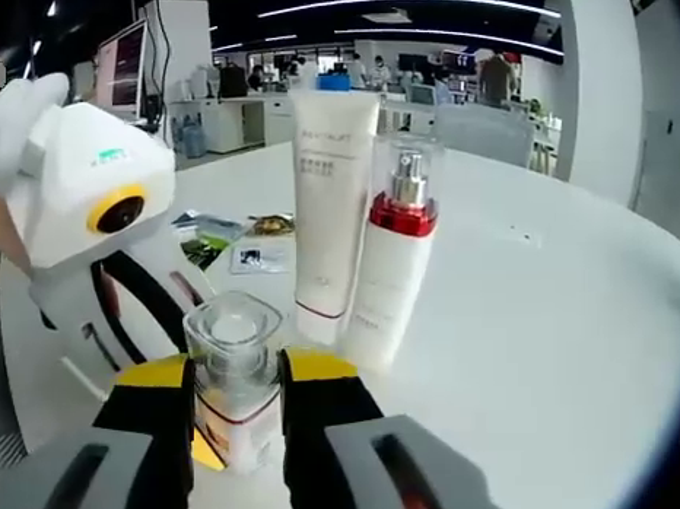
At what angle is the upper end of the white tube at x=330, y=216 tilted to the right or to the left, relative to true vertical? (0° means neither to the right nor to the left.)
1 degree left
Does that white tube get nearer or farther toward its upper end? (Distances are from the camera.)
nearer
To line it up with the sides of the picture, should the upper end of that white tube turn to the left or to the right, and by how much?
turn it 3 degrees left
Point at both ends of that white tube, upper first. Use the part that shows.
x=331, y=88 and x=317, y=344
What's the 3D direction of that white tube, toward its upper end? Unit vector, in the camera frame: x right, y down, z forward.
(0.08, -0.89, -0.46)
